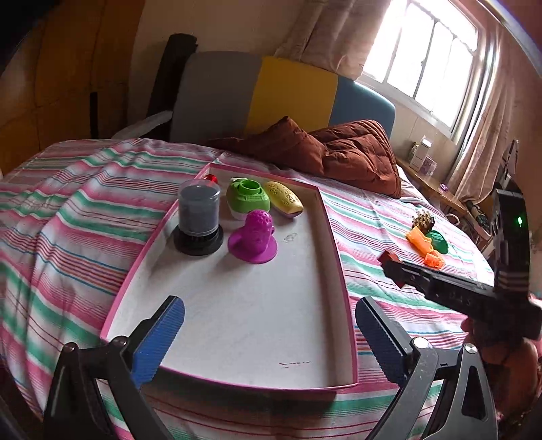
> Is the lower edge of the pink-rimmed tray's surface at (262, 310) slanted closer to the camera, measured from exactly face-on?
yes
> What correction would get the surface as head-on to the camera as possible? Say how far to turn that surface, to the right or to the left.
turn it 12° left
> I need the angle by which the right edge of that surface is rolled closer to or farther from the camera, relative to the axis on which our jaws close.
12° farther
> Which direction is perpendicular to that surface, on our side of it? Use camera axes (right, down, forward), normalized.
(0.22, -0.78, -0.59)
